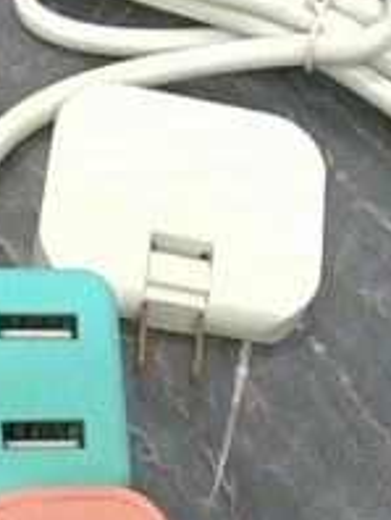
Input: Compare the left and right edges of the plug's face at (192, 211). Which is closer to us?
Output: Left.
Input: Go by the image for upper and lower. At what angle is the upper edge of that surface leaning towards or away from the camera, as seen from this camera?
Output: Away by 32°.
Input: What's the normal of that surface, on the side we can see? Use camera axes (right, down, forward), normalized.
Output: [0.21, -0.49, -0.85]
